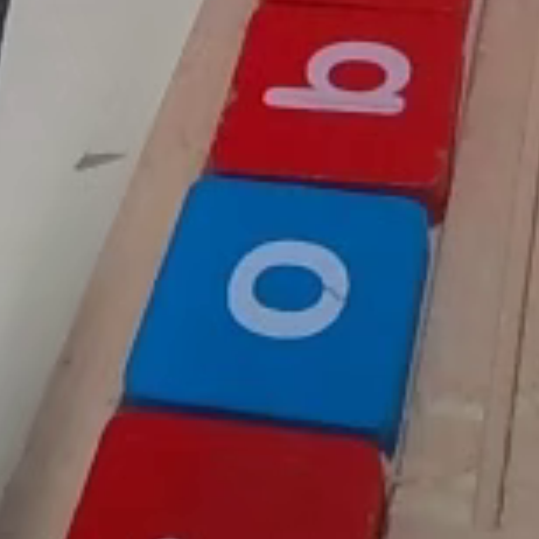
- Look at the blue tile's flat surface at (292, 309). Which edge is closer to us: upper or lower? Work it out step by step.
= Normal (right, down, forward): x=-0.10, y=-0.63, z=-0.77
Result: lower
